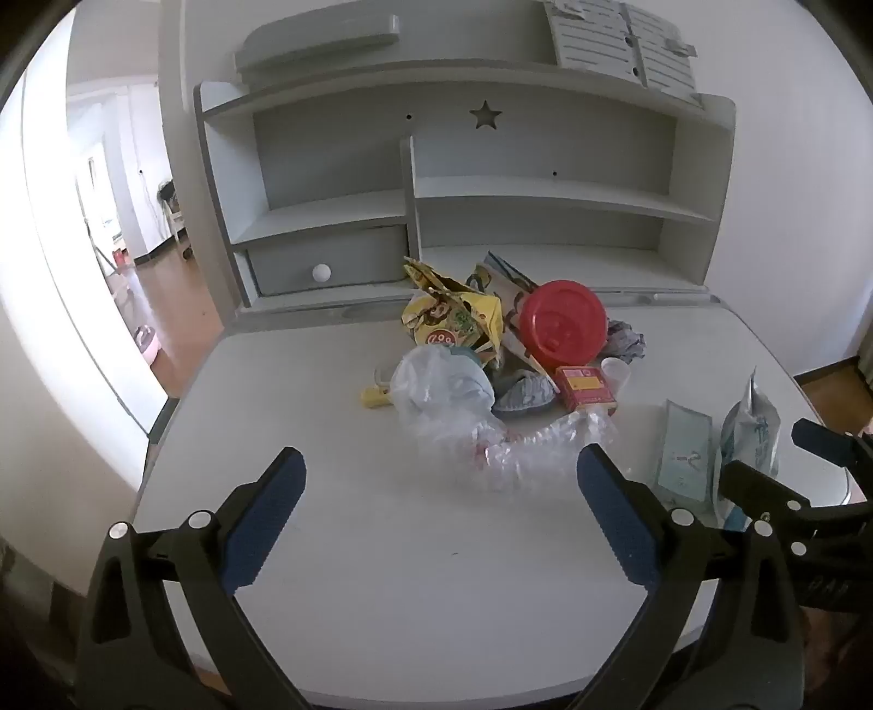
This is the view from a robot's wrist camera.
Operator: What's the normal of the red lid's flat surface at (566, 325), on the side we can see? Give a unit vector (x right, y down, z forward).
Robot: (-0.21, -0.01, -0.98)
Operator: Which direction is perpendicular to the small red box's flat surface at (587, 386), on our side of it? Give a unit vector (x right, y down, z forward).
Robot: (0.08, -0.75, -0.66)
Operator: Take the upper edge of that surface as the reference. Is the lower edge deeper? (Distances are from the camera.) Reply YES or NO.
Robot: NO
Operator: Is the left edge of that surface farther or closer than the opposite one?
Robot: Closer.
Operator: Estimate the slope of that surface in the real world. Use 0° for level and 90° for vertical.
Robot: 8°.
